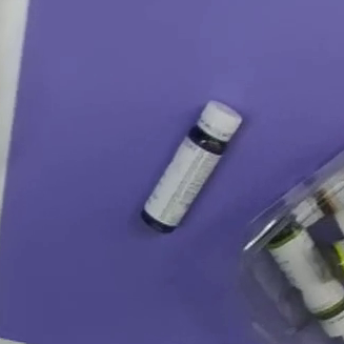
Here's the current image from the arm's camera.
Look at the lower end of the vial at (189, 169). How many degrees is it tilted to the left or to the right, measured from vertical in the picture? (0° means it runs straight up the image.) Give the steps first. Ends: lower (154, 229); upper (227, 106)
Result: 31 degrees to the left
